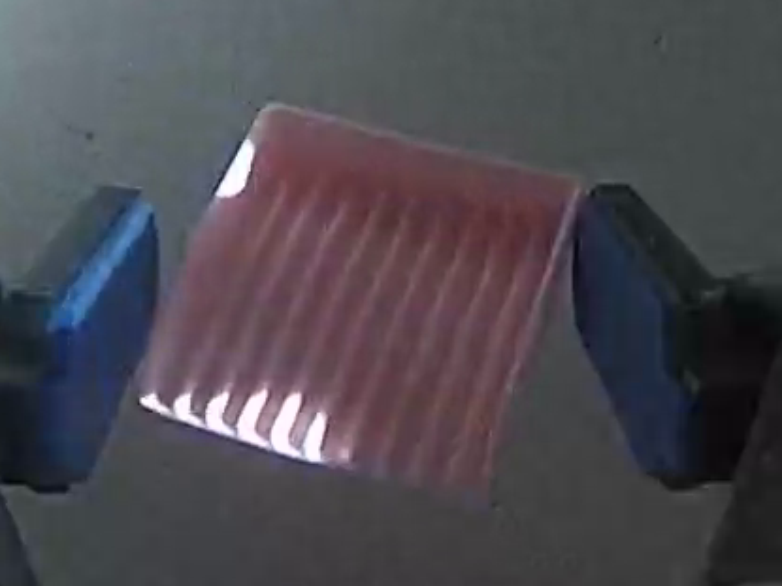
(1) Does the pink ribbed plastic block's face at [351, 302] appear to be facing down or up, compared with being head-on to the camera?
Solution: up
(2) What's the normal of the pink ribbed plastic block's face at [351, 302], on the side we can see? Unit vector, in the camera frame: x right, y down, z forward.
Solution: (-0.05, -0.44, -0.90)
